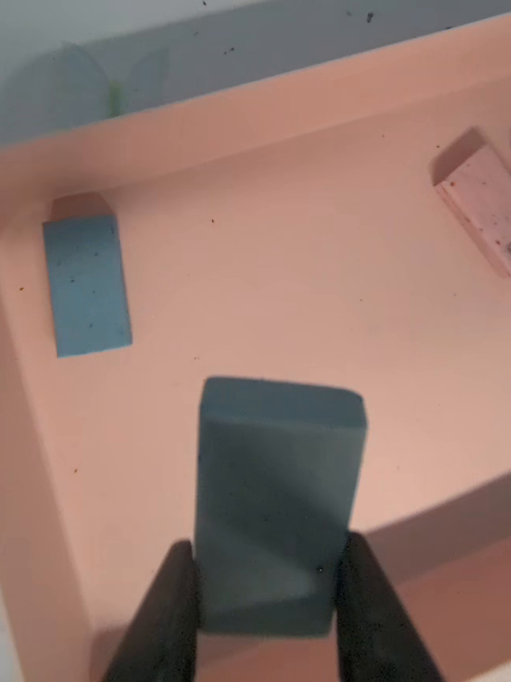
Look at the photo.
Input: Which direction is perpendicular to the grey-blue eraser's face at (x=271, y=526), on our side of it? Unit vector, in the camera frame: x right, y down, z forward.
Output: (-0.01, 0.41, -0.91)
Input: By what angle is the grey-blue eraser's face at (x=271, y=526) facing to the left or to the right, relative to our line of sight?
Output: Right by 2°.
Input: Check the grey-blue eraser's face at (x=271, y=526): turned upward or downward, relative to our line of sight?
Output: Down.
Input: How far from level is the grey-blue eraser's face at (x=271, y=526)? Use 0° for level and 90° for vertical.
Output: 20°.
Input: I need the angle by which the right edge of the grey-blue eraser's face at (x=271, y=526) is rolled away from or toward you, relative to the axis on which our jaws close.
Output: Away by 1°.
